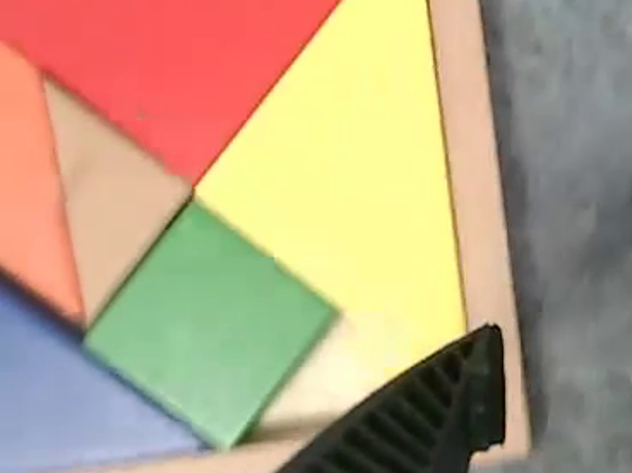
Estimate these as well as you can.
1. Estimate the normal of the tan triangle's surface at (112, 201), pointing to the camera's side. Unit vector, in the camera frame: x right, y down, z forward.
x=-0.26, y=0.09, z=-0.96
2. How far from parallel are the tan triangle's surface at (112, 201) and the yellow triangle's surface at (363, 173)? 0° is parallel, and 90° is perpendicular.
2°.
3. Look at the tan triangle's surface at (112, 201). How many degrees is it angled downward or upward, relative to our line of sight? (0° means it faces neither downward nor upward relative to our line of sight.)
3° downward.
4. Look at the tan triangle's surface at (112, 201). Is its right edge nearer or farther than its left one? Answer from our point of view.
Nearer.
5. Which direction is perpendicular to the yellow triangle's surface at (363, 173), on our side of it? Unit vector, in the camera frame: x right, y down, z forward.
x=-0.23, y=0.06, z=-0.97
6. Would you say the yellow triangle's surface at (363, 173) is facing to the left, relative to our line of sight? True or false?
True.
